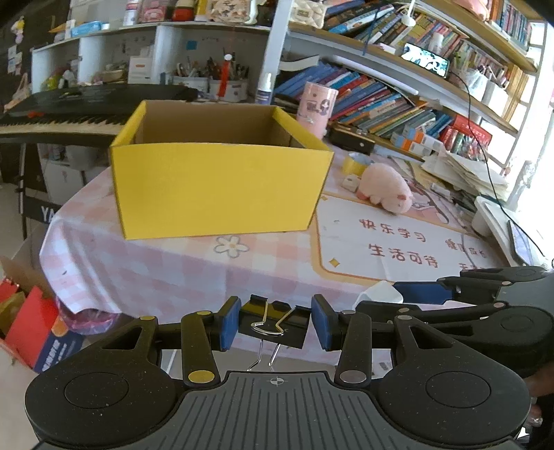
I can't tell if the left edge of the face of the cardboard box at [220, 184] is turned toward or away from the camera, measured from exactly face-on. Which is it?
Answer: toward
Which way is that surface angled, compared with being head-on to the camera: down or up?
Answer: down
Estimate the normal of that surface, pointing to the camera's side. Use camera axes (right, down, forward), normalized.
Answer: (0.29, 0.64, -0.71)
